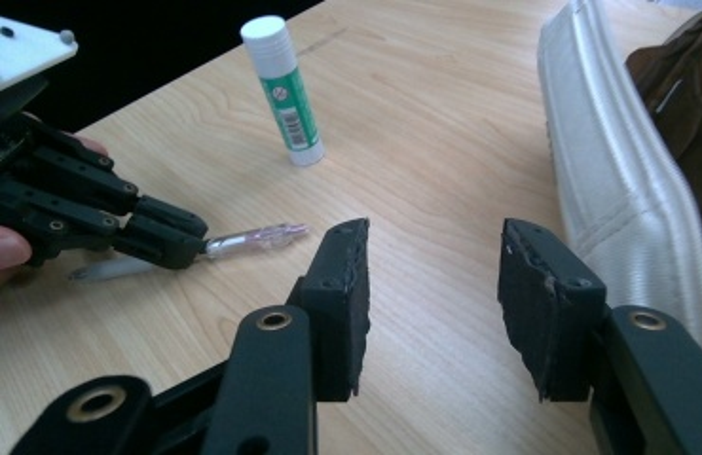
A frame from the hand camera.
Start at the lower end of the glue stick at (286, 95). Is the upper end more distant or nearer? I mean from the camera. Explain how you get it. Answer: Ends: upper (259, 17); lower (311, 164)
Axis, lower to upper (right, down, forward): [-0.19, -0.63, -0.76]
Result: Nearer
